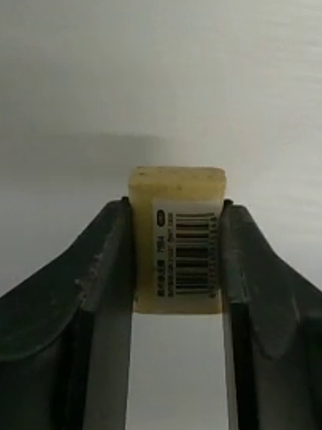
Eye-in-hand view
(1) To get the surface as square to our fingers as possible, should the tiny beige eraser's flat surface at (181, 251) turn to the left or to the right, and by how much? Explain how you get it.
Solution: Normal (right, down, forward): x=-0.09, y=0.35, z=-0.93
Fingers: x=0.04, y=-0.84, z=0.55
Result: turn it to the right by 1°
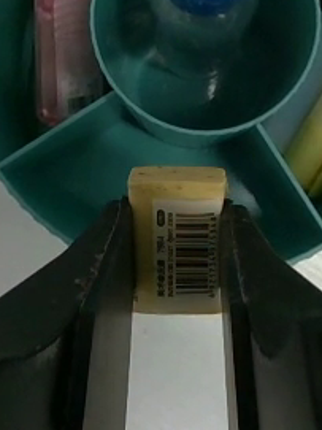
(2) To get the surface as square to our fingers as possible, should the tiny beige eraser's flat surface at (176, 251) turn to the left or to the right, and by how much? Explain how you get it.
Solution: Normal (right, down, forward): x=-0.10, y=0.45, z=-0.89
Fingers: x=0.04, y=-0.83, z=0.55
Result: turn it to the right by 3°
